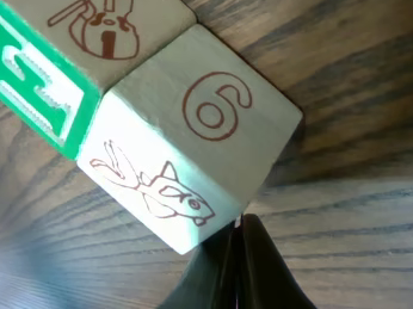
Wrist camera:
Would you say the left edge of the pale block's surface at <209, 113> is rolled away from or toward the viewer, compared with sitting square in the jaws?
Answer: Toward.
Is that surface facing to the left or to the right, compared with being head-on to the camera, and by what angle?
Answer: Right by 26°.
